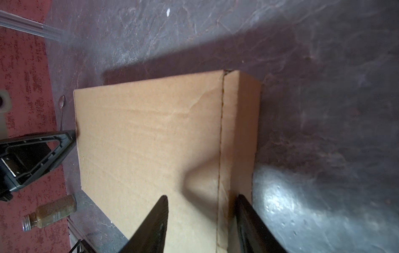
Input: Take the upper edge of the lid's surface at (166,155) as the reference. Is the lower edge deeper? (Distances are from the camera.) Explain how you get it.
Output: Normal (right, down, forward): x=-0.58, y=0.09, z=-0.81
Result: yep
